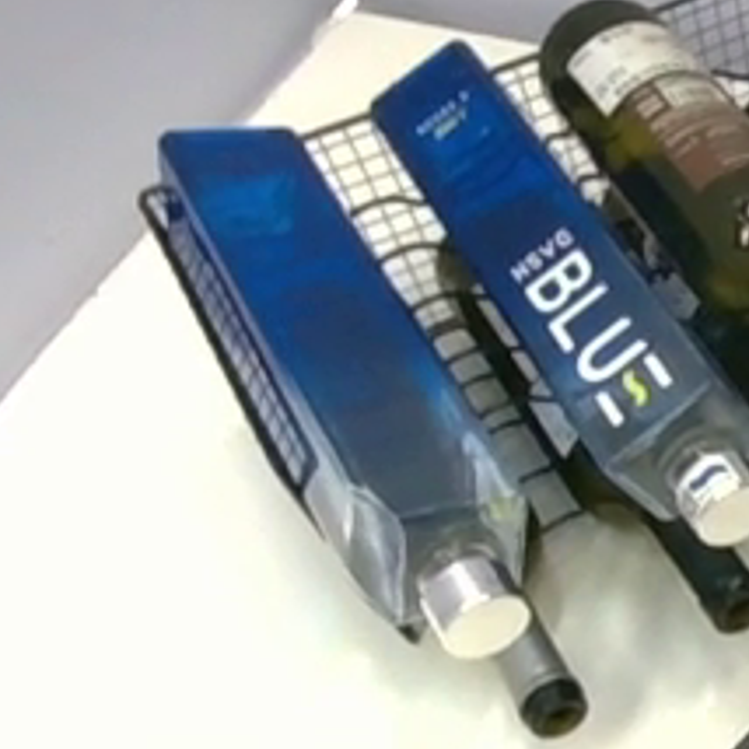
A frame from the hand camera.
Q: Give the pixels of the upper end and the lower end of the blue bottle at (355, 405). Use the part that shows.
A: (189, 126) and (503, 652)
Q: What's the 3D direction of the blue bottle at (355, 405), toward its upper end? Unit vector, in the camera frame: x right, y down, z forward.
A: (-0.34, -0.63, 0.70)
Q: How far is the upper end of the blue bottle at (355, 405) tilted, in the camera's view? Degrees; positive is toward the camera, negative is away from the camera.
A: -46
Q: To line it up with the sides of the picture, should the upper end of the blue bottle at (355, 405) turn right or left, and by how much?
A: turn it 31° right
